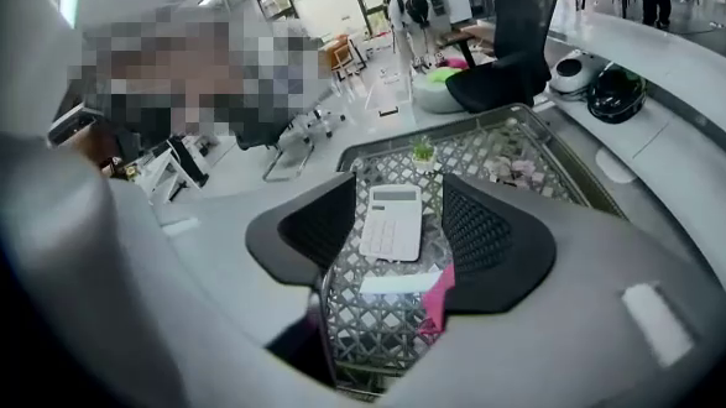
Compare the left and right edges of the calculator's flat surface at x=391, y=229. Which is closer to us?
Right
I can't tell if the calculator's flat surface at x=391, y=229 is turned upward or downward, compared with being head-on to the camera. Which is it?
Up
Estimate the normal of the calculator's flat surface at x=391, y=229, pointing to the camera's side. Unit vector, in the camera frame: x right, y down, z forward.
[-0.43, -0.35, -0.83]
